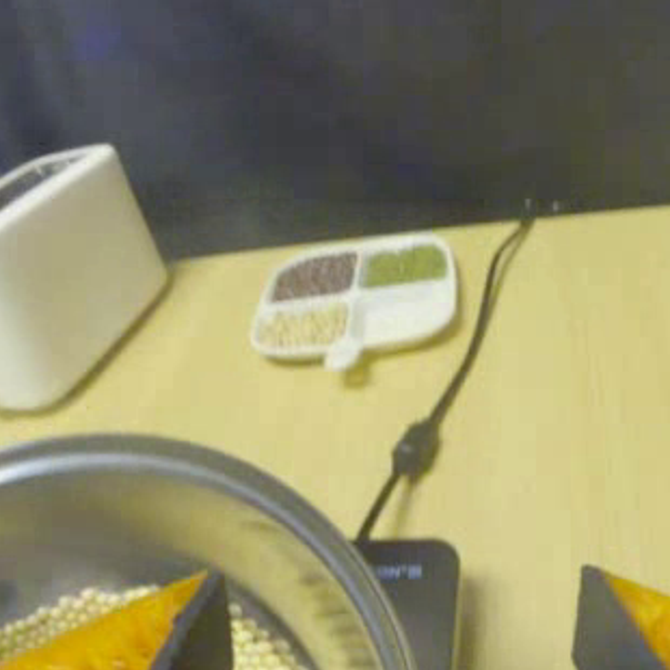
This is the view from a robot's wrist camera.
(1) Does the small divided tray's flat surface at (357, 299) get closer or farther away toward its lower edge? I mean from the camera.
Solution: Closer.
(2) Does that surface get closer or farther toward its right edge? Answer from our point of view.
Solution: Closer.
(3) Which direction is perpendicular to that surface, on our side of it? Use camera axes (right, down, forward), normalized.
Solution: x=-0.23, y=-0.78, z=-0.59
